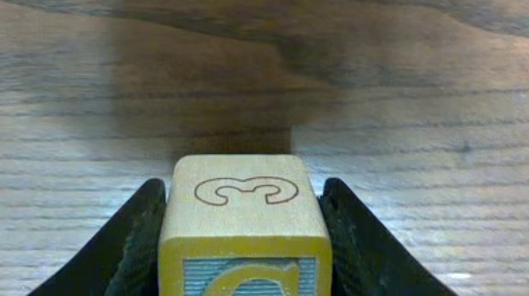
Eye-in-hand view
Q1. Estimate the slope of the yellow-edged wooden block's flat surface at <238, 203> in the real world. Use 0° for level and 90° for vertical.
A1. 86°

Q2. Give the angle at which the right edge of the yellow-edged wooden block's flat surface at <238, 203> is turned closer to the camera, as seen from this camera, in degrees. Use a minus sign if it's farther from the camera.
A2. -1

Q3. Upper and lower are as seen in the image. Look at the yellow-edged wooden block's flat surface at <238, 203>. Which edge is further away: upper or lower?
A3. Upper

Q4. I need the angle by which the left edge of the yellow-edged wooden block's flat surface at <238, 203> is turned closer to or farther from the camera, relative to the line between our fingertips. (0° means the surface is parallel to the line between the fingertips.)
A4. 0°

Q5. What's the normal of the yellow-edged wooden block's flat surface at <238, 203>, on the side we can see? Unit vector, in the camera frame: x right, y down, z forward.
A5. (0.03, -0.91, -0.41)

